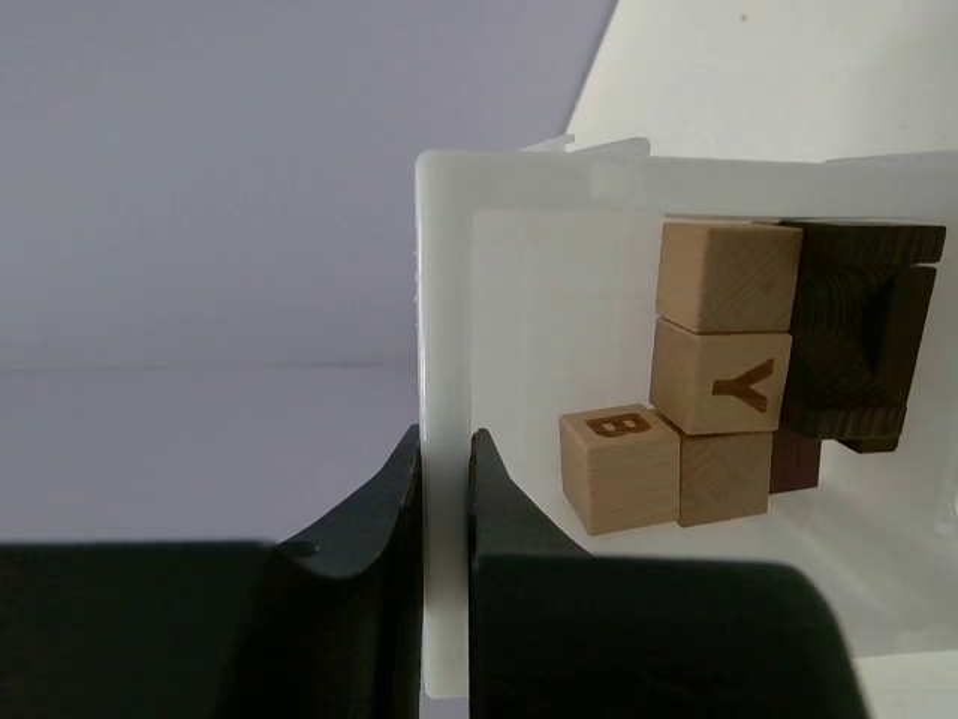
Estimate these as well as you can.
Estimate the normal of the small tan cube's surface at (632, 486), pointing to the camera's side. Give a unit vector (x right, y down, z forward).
x=0.13, y=0.24, z=-0.96
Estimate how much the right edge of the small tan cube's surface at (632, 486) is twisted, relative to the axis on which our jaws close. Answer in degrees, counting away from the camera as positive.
8
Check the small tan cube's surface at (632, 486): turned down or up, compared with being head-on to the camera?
Down
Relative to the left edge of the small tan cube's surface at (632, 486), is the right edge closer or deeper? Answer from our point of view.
Deeper
